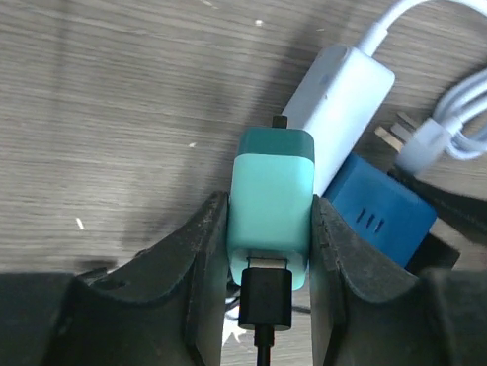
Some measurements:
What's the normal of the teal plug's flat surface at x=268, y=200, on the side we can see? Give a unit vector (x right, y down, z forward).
x=-0.08, y=-0.37, z=-0.92
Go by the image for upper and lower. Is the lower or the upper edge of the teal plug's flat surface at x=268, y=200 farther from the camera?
The upper edge
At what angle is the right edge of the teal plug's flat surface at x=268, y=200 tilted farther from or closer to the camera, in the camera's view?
2° closer to the camera
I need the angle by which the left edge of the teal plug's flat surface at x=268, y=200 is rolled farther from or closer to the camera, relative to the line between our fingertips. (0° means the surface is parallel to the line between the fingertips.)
1° farther from the camera
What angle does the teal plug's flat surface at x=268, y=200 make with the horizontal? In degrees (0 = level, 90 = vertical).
48°
